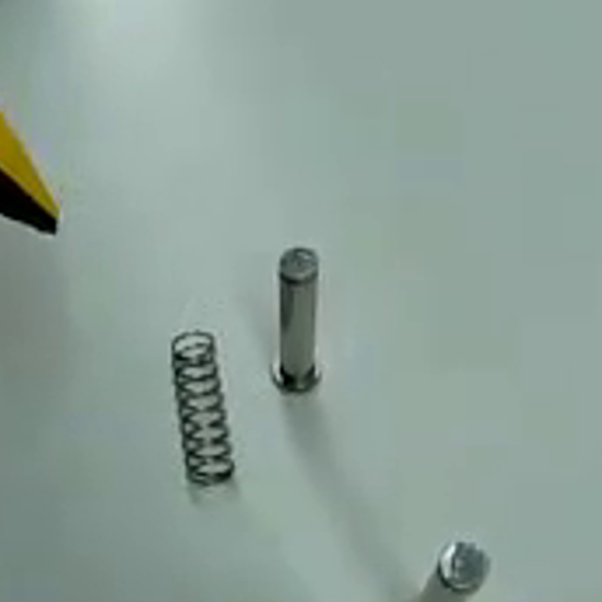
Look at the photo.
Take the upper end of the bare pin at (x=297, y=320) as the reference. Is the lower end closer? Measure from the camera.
Nope.
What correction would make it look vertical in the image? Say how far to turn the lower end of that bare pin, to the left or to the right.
0°.
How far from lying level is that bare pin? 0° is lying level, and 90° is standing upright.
89°.
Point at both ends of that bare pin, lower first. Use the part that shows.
(x=297, y=393) and (x=298, y=246)
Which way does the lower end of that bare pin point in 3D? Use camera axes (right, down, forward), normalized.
x=-0.01, y=0.63, z=0.78
